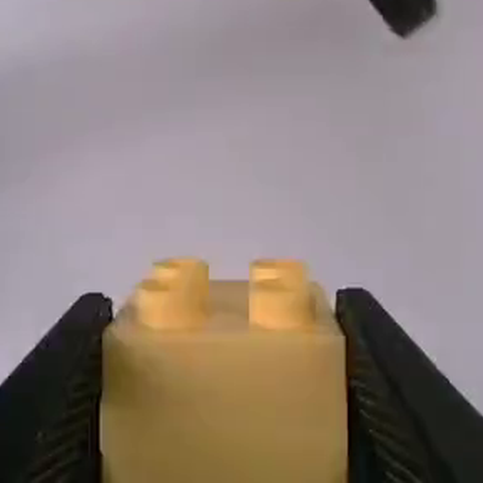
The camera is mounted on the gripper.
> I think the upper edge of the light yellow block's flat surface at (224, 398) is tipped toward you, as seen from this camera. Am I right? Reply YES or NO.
YES
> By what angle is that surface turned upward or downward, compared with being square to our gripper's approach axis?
Upward by 29°
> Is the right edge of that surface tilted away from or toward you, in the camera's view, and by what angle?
Toward me by 3°
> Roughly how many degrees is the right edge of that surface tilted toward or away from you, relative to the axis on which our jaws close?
Toward me by 2°
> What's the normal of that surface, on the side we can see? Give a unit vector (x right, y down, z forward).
x=-0.02, y=0.17, z=-0.99
